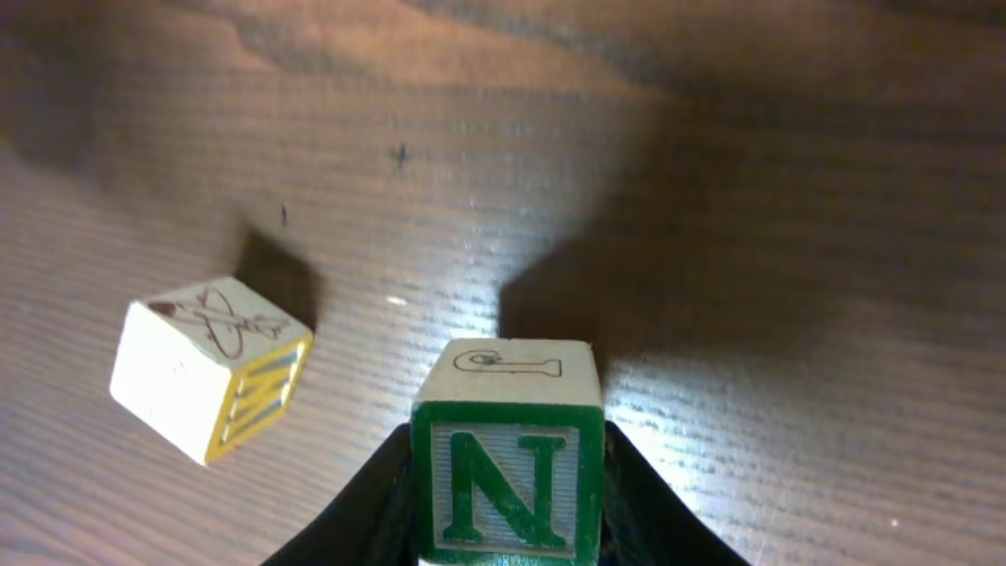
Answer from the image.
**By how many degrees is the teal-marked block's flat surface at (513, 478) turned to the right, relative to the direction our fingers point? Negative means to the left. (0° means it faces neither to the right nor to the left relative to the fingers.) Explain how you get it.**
Normal (right, down, forward): x=-0.10, y=0.18, z=-0.98
Fingers: x=0.00, y=-0.42, z=0.91
Result: -6

